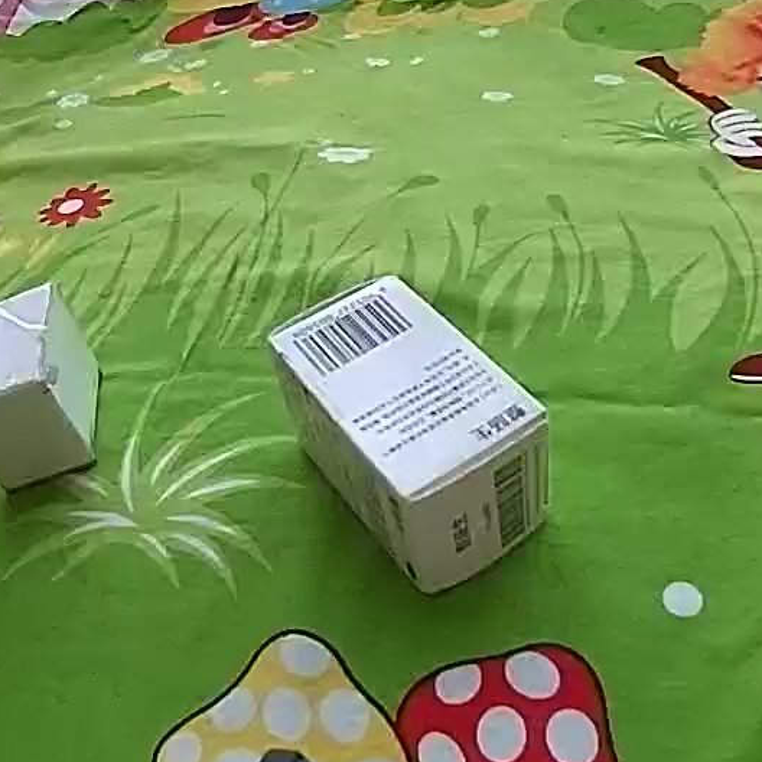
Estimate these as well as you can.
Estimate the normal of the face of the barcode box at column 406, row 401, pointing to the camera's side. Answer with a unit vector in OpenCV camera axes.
(-0.15, -0.68, -0.72)

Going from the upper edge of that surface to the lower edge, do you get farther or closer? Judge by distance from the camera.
closer

